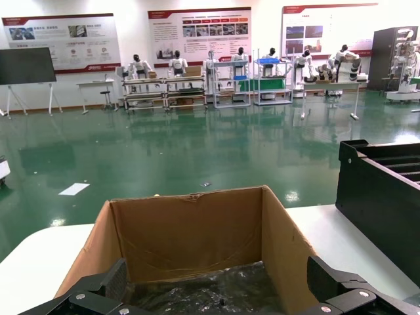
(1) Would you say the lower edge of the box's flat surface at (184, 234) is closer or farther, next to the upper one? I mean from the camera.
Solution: farther
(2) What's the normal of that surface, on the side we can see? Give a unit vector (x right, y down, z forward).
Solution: [0.09, 0.30, -0.95]
